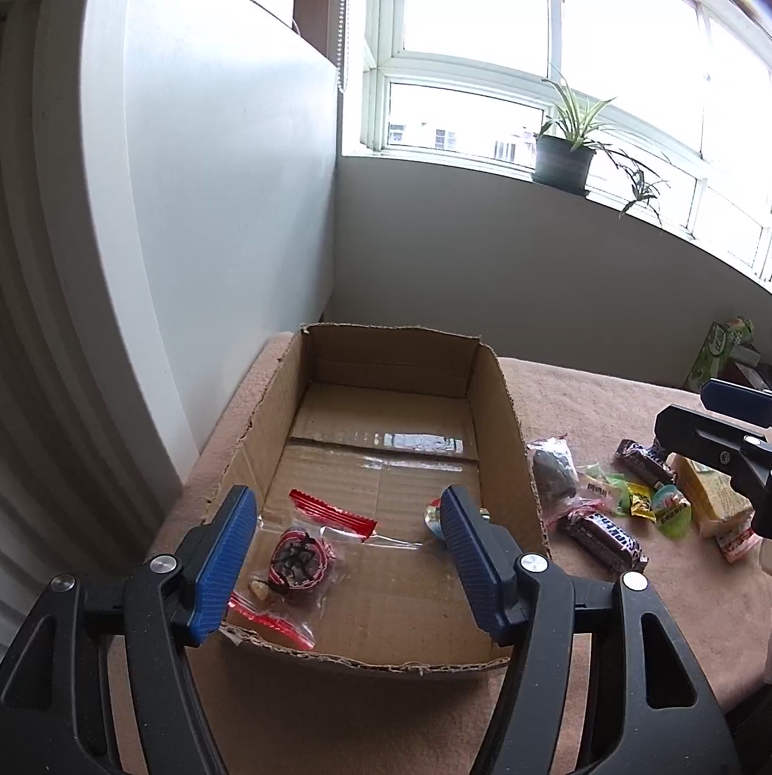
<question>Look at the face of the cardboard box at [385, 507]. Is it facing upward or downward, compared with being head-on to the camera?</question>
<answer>Up.</answer>
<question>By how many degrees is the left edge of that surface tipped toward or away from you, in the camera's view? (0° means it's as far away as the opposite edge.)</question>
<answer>Toward by 7 degrees.</answer>
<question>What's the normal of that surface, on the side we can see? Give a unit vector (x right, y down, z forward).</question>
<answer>x=0.09, y=-0.79, z=-0.61</answer>
